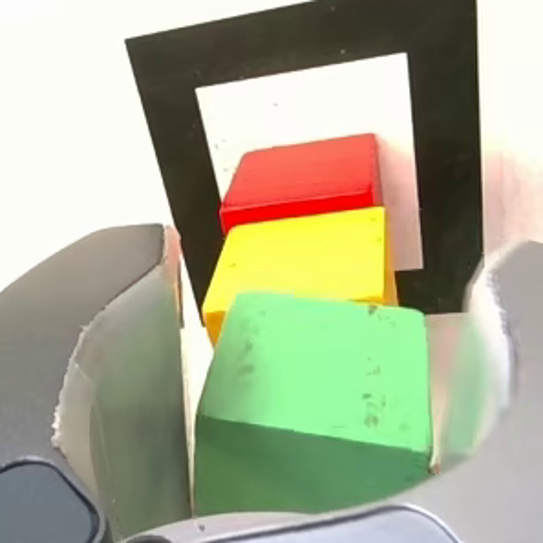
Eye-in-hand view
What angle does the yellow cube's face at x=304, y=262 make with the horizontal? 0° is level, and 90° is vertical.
86 degrees
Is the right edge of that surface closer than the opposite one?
Yep
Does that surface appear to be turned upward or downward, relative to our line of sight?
Upward
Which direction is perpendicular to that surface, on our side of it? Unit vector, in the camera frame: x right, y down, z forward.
[-0.18, -0.81, -0.56]
